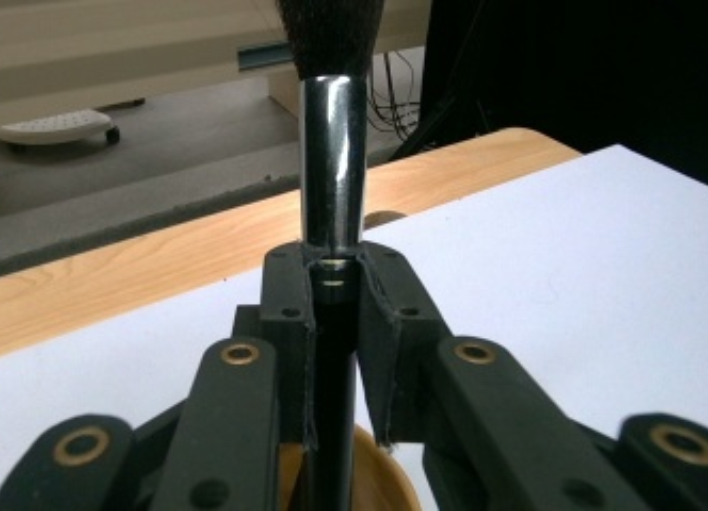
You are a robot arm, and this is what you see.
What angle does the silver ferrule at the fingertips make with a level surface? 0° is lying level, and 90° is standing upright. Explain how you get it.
Ends: upper (336, 75); lower (329, 254)
Axis, lower to upper (right, down, forward): x=0.05, y=-0.96, z=-0.26
Up: x=0.09, y=-0.75, z=-0.65
Result: 64°
